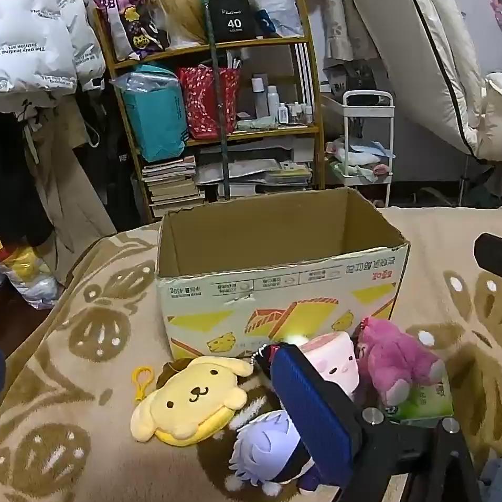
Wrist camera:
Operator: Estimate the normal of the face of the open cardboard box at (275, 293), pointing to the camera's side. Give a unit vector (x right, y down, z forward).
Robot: [0.19, 0.55, -0.82]
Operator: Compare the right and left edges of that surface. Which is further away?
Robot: the right edge
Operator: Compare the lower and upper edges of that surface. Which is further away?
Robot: the lower edge
